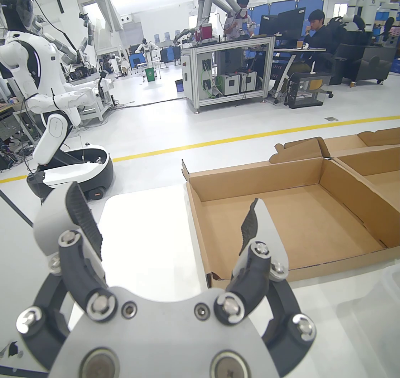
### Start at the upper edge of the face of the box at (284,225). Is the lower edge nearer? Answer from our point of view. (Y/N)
Y

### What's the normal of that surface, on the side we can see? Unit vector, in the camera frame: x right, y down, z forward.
(-0.05, -0.77, -0.64)

